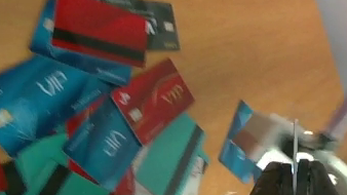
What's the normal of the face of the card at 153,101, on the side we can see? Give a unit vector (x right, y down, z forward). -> (0.67, -0.24, -0.70)
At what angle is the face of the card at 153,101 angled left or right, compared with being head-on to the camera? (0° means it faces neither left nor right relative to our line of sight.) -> Right by 41°
